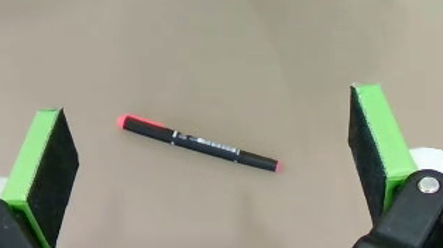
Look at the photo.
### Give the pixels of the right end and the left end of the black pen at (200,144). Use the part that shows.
(282,167) and (119,119)

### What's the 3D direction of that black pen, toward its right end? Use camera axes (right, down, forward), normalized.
x=0.96, y=0.28, z=-0.07

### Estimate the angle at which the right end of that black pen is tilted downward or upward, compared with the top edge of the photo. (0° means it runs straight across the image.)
Downward by 16°

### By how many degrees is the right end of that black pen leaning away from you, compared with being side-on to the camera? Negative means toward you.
-6

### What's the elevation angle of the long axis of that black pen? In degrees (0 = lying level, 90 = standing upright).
0°

